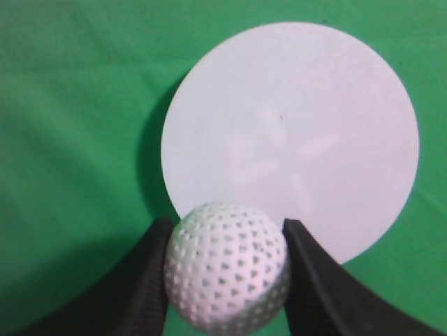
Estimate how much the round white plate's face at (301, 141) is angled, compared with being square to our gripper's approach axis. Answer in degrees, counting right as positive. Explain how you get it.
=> Normal (right, down, forward): x=-0.10, y=0.24, z=-0.96
Fingers: x=0.01, y=-0.39, z=0.92
Result: -6
